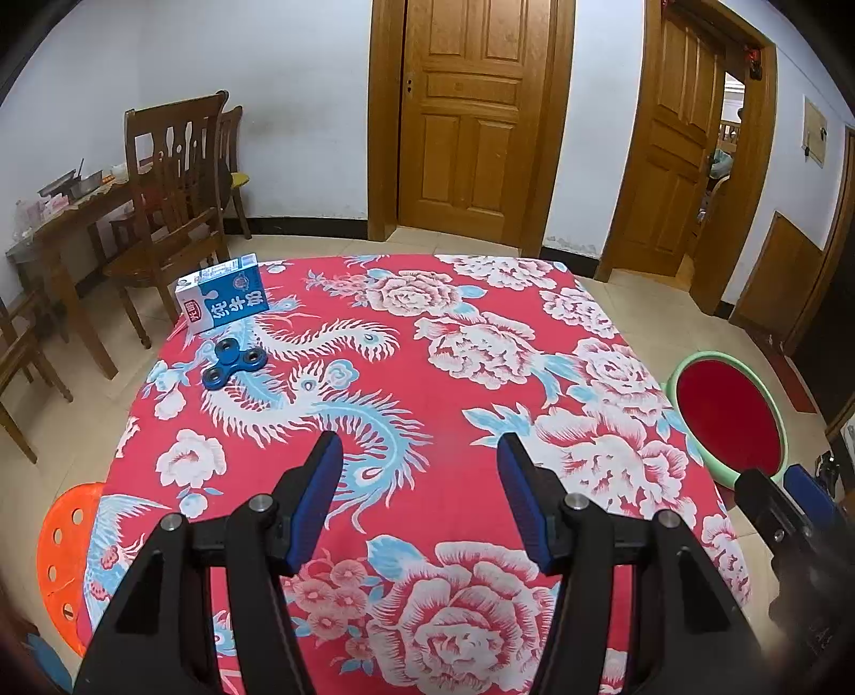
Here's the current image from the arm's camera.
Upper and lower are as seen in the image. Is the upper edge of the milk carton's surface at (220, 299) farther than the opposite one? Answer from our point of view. no
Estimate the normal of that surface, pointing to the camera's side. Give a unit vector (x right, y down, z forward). x=0.52, y=0.58, z=-0.63
